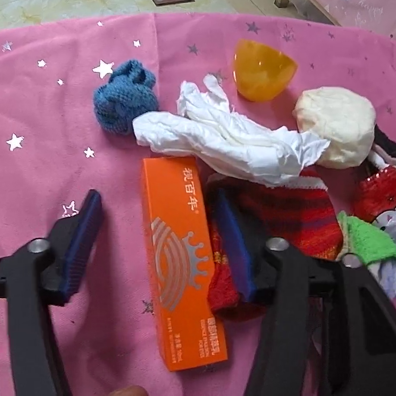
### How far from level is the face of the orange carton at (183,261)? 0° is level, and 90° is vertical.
1 deg

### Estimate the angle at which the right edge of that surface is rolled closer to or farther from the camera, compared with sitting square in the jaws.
farther by 2 deg

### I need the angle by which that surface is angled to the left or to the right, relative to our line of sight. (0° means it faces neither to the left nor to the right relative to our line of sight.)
right by 8 deg

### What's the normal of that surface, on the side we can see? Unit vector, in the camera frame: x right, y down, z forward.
[0.18, -0.29, -0.94]

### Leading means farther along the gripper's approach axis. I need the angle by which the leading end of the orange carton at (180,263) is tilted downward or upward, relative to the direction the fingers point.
up by 43 deg

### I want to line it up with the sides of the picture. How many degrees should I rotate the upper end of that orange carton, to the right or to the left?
turn it right by 6 deg

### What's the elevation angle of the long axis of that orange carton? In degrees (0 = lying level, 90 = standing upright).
1 deg

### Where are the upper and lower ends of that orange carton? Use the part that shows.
(167,155) and (191,369)

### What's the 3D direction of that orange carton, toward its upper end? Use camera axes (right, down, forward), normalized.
[-0.15, -0.95, 0.26]

